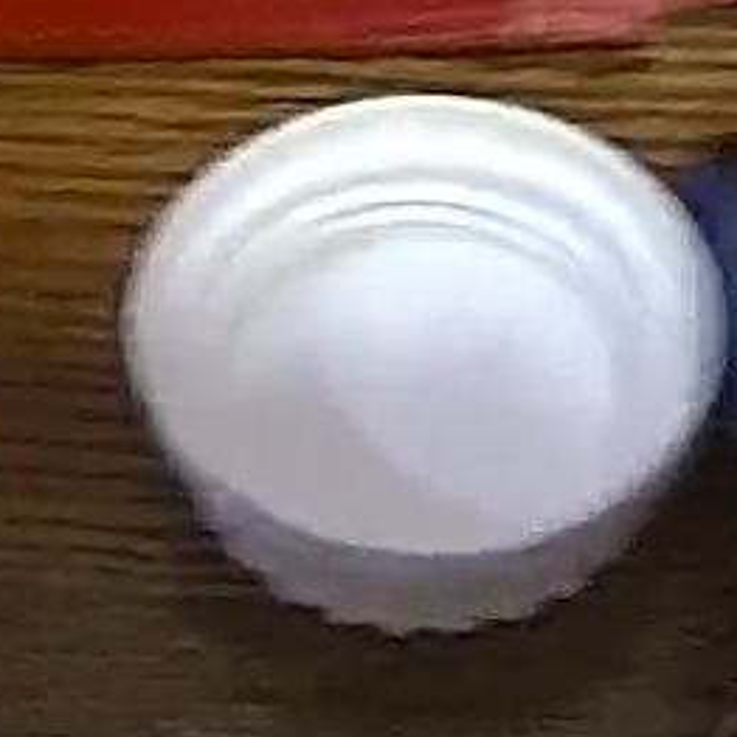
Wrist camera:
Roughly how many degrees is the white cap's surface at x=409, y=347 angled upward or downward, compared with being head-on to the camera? up by 25 deg
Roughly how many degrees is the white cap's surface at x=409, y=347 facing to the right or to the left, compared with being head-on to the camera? left by 4 deg
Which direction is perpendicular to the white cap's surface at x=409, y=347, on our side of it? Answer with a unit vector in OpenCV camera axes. x=-0.08, y=-0.41, z=-0.91
